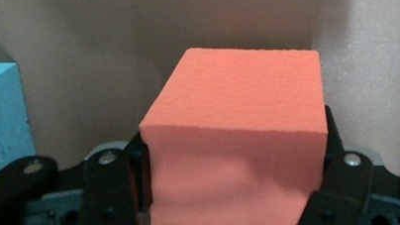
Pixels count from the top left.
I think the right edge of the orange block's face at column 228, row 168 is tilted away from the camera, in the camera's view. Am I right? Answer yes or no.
No.
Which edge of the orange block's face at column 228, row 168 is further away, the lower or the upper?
The lower edge.
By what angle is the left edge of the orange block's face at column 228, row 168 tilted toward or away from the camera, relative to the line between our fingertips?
Away from the camera by 4 degrees.
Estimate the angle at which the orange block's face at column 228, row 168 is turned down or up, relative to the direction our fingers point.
Down by 8 degrees.
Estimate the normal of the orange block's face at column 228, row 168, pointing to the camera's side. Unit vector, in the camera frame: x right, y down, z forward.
[-0.23, 0.51, -0.83]
